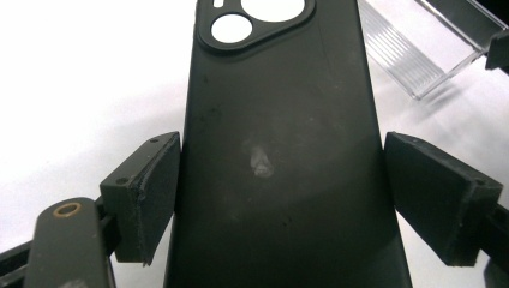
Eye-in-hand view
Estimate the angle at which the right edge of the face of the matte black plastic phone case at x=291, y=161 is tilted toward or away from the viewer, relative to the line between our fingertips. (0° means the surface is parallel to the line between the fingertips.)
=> 3° toward
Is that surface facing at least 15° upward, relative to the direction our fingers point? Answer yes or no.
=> Yes
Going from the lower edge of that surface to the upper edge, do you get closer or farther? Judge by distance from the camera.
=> Farther
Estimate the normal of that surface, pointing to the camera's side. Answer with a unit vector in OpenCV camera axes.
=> [-0.05, -0.33, -0.94]
